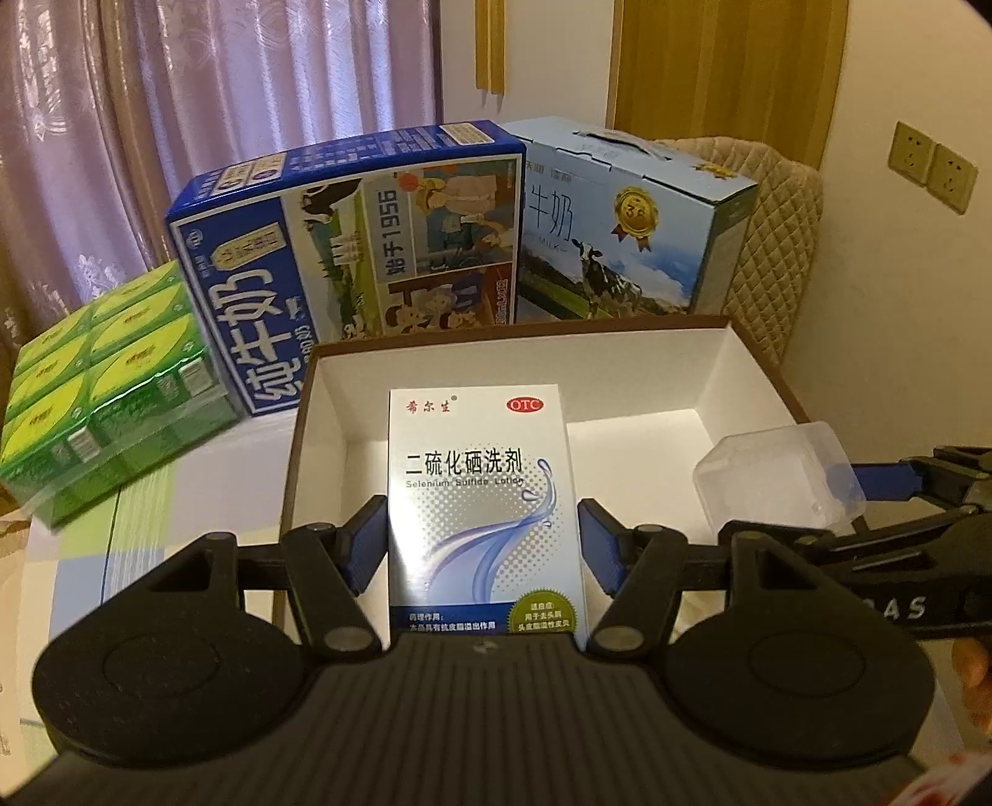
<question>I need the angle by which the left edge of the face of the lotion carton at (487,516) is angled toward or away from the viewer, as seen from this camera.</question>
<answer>toward by 3°</answer>
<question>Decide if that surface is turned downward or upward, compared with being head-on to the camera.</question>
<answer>up</answer>
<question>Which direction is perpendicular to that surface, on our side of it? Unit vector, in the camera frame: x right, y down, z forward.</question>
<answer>x=0.07, y=-0.45, z=-0.89</answer>
